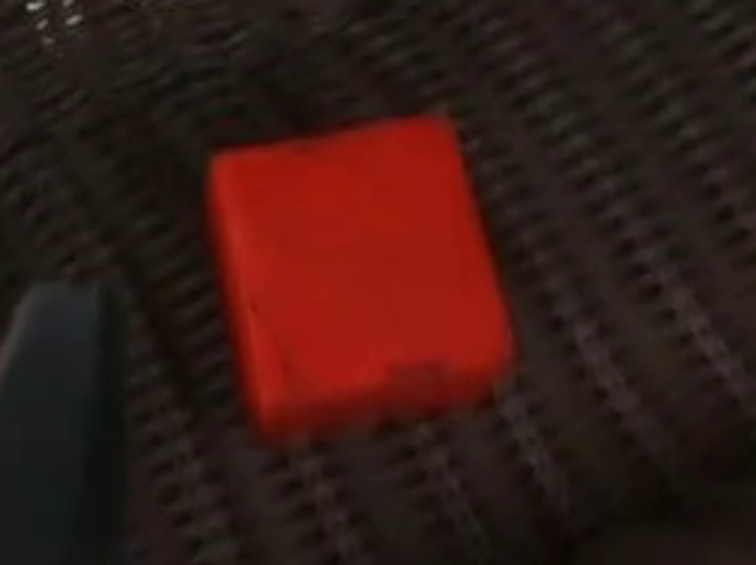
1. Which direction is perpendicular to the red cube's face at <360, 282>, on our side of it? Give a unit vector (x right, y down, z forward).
[0.13, -0.20, -0.97]
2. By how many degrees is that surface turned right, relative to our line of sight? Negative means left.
7
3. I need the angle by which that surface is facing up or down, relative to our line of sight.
12 degrees up
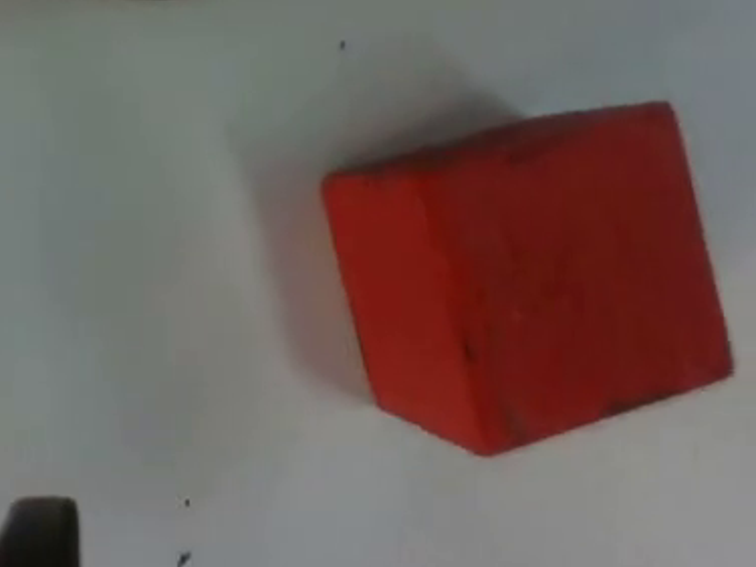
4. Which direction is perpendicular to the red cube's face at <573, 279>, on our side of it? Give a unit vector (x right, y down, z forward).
[0.37, 0.03, -0.93]
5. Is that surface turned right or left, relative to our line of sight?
right
